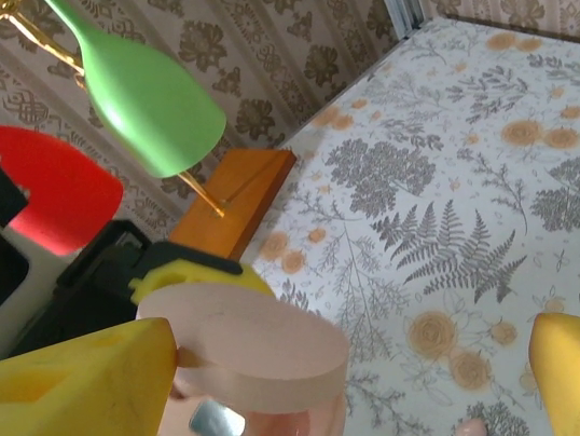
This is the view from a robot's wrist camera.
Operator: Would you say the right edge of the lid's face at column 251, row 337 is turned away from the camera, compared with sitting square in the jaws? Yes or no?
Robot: Yes.
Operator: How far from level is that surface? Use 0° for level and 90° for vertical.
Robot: 55 degrees.
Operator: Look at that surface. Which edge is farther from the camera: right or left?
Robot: Right.
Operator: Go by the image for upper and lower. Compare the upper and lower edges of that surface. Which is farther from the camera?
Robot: Upper.
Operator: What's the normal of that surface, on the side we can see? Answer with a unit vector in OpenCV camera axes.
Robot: x=0.29, y=-0.92, z=-0.26
